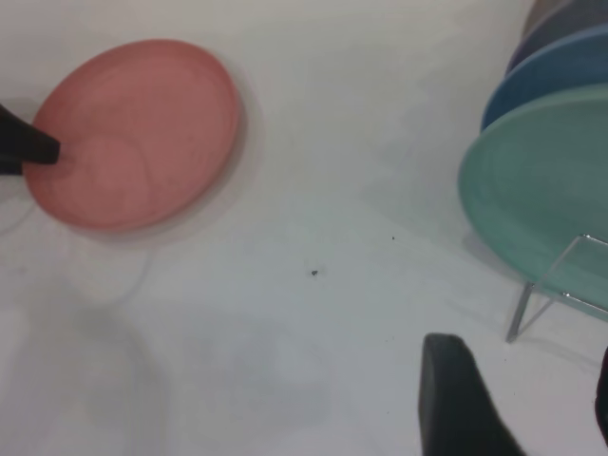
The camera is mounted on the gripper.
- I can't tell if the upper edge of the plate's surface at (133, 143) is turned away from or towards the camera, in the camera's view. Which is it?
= Away from the camera
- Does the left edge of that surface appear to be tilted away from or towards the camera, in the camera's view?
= Away from the camera
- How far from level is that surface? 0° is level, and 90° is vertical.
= 1 degree
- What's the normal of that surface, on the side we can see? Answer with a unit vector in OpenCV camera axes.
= (-0.18, -0.42, -0.89)
